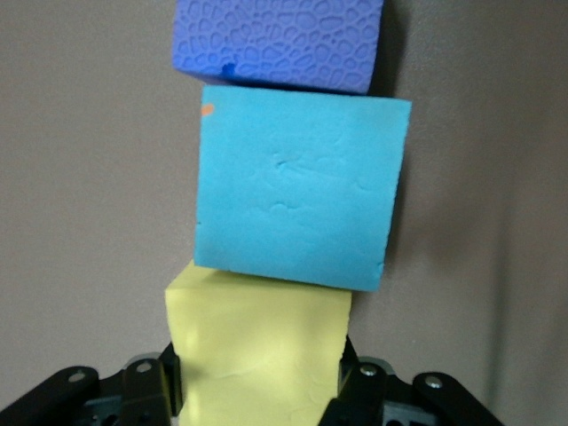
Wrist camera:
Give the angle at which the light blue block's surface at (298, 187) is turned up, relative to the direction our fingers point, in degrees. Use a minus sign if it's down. -8
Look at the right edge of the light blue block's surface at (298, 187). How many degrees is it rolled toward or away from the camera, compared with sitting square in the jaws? Toward by 6°
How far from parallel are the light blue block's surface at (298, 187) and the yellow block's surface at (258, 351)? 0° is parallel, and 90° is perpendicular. 7°
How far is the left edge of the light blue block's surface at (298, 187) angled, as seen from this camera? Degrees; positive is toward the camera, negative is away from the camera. -4
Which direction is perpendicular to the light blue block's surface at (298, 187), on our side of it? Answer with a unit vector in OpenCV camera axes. [-0.11, 0.21, -0.97]
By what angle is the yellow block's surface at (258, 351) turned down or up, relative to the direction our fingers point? Down by 5°
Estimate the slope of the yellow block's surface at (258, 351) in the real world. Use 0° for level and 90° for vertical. 5°
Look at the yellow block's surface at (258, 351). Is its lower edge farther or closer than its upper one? Farther
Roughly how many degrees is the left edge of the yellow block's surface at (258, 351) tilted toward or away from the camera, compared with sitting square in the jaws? 0°
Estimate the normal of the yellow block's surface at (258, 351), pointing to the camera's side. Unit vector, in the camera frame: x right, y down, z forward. [0.00, 0.16, -0.99]
